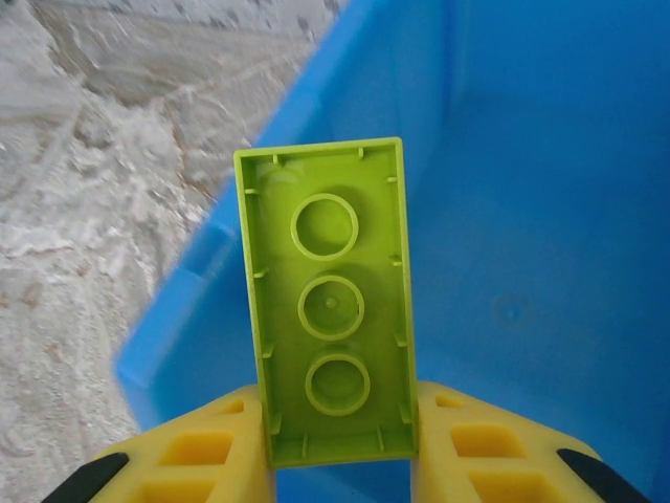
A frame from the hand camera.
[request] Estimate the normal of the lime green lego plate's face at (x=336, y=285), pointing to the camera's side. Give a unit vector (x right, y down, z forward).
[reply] (0.00, 0.04, -1.00)
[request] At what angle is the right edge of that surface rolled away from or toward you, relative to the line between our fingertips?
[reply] 0 degrees
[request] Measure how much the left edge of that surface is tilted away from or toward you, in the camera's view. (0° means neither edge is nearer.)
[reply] 0 degrees
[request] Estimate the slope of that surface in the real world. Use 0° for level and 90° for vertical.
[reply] 29 degrees
